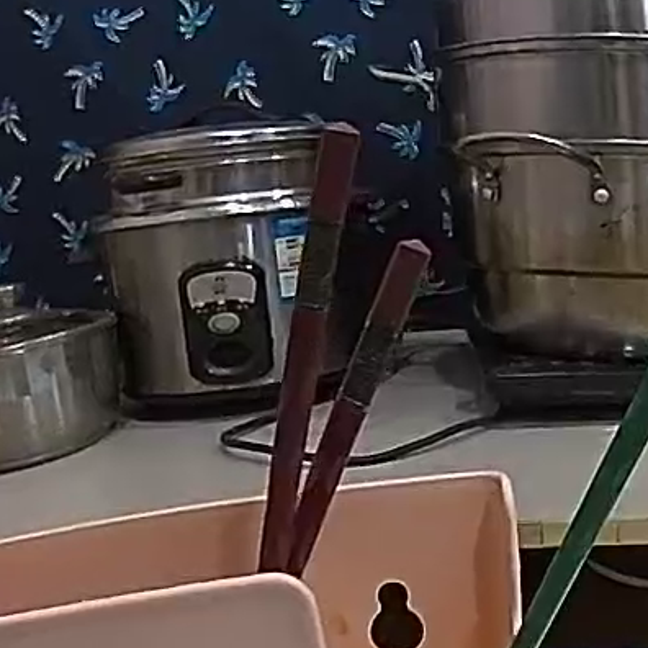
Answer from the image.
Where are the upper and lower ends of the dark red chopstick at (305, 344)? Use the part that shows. (345, 123) and (270, 569)
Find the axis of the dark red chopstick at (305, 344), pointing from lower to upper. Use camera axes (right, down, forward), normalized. x=0.15, y=-0.94, z=-0.31
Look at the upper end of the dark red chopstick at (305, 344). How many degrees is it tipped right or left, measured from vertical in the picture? 9 degrees right
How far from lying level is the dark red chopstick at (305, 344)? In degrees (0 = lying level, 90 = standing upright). 71 degrees
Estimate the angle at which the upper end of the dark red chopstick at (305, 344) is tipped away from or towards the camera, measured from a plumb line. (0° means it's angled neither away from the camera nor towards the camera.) 11 degrees towards
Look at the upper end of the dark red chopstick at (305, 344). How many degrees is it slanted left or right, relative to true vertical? 16 degrees right
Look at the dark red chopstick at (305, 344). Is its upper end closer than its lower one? yes
